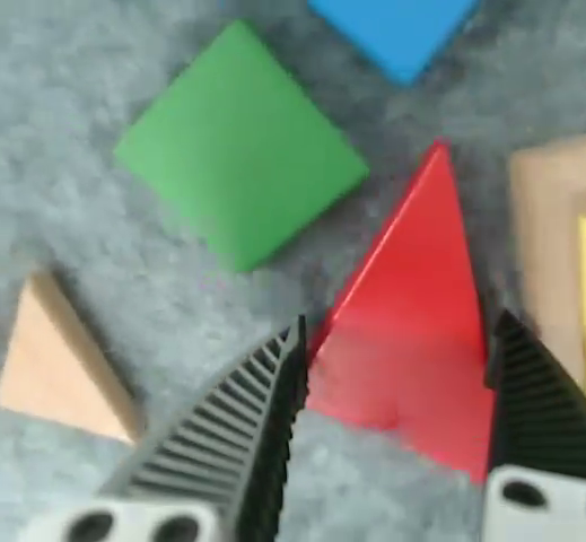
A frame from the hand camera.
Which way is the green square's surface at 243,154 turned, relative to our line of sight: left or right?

left

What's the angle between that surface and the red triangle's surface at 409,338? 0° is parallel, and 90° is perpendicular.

3 deg

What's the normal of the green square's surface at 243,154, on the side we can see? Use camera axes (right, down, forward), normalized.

x=-0.10, y=0.40, z=-0.91

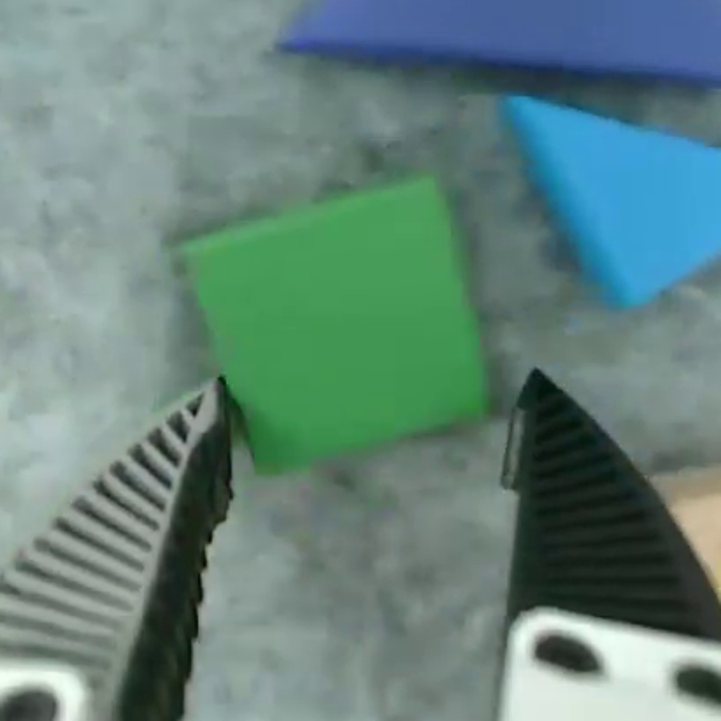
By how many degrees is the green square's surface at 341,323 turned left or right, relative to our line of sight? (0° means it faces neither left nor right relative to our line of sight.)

5 deg right

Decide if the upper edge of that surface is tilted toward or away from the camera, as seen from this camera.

toward

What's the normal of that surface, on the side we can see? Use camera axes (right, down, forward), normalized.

x=0.11, y=0.31, z=-0.94

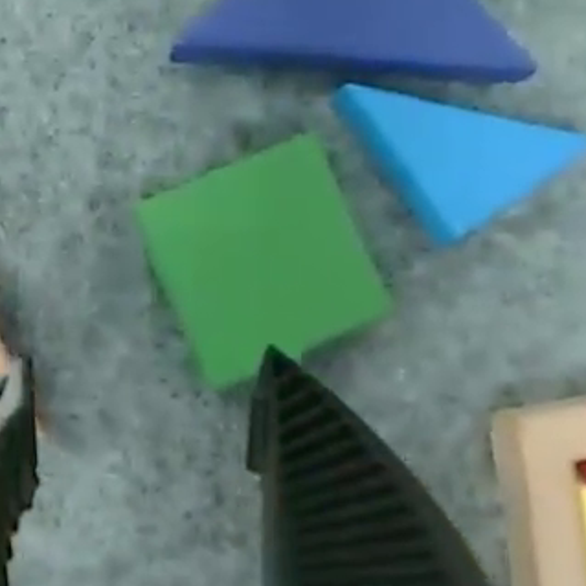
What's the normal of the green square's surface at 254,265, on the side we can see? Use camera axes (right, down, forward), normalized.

x=0.27, y=-0.07, z=-0.96

